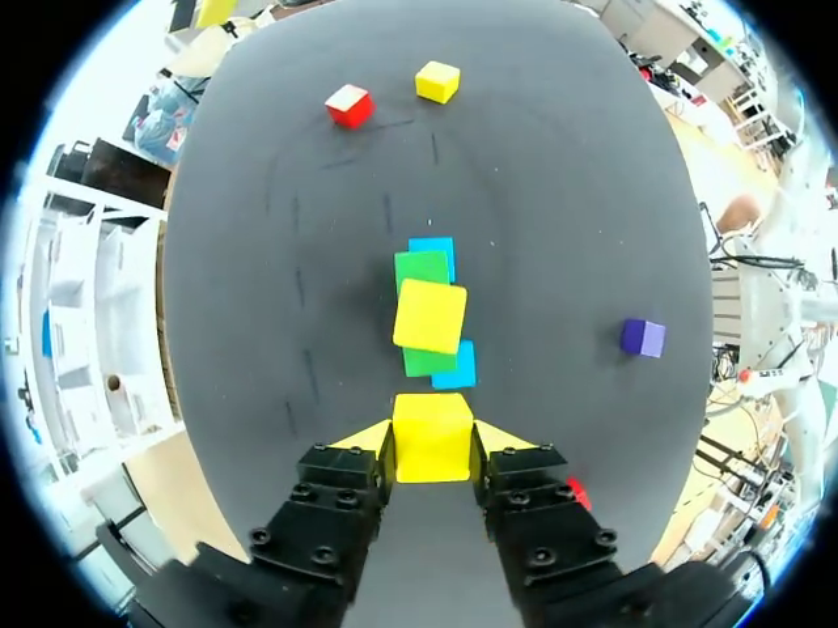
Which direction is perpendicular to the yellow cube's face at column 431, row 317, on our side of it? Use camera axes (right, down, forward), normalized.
(-0.05, 0.01, -1.00)
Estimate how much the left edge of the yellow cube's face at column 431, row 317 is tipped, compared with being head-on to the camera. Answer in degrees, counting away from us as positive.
0
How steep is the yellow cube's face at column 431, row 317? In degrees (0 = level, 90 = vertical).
1 degree
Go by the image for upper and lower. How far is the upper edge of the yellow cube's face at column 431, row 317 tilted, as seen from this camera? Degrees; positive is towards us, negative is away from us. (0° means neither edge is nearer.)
1
